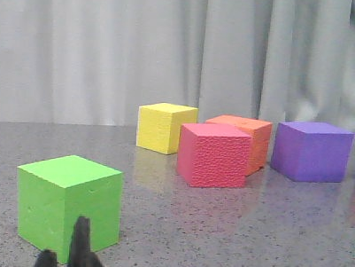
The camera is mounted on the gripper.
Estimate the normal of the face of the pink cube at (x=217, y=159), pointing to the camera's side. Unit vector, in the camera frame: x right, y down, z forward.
(0.27, 0.24, -0.93)
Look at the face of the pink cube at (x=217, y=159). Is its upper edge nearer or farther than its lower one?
Nearer.
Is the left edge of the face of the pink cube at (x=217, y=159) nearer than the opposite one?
Yes.
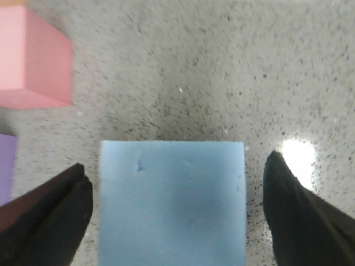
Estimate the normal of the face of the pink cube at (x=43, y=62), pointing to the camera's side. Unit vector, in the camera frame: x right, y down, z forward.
(0.98, -0.04, -0.19)
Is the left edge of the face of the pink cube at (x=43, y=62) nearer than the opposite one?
Yes.
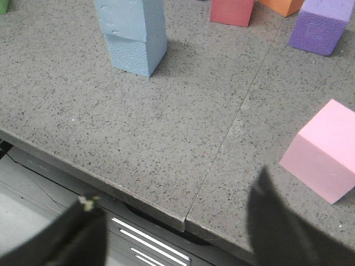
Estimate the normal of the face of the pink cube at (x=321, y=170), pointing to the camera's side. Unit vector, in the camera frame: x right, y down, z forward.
(-0.74, 0.56, -0.37)
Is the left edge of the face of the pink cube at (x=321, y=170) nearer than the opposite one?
No.
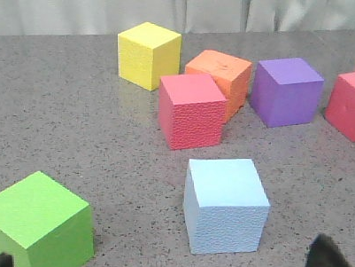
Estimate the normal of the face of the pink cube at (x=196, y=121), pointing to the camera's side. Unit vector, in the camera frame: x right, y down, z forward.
(0.26, 0.57, -0.78)
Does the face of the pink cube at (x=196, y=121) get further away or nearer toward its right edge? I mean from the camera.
Further away.
